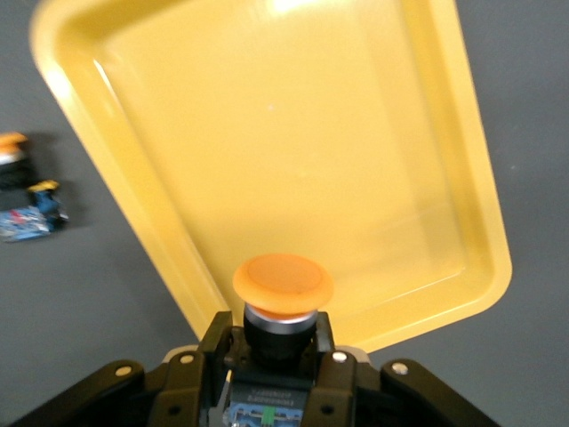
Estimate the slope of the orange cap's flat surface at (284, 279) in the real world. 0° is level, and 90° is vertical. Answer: 84°
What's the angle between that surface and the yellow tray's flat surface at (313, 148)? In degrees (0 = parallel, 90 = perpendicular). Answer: 83°
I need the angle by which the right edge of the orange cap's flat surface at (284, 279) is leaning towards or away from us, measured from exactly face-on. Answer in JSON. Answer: {"direction": "away", "degrees": 6}
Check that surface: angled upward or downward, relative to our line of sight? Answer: Up
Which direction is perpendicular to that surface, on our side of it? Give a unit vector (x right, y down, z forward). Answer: [0.06, -0.91, -0.42]
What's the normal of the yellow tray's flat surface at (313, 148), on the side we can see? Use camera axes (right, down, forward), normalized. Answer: [0.03, 0.31, -0.95]
